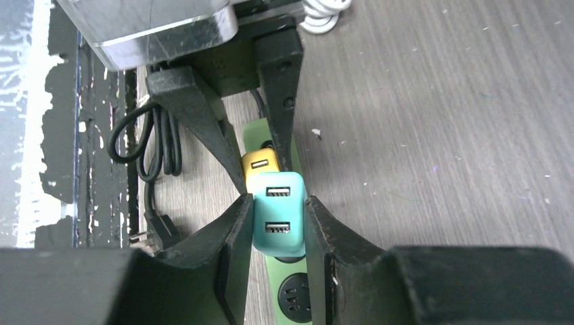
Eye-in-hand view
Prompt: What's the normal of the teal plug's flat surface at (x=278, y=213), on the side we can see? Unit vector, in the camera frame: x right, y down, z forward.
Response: x=-0.08, y=-0.27, z=-0.96

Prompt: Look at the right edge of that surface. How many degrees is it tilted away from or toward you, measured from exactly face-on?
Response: 6 degrees toward

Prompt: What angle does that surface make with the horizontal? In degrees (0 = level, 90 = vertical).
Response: 3 degrees

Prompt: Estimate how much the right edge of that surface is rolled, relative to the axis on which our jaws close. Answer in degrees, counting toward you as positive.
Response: 5

